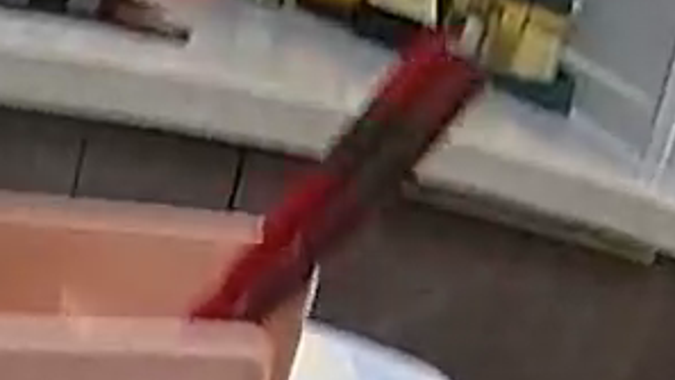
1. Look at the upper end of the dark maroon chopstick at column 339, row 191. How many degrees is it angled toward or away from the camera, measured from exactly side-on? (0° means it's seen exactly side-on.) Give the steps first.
Ends: upper column 463, row 51; lower column 213, row 333
Axis, lower to upper (right, down, forward): (0.67, -0.74, 0.00)
Result: 0 degrees
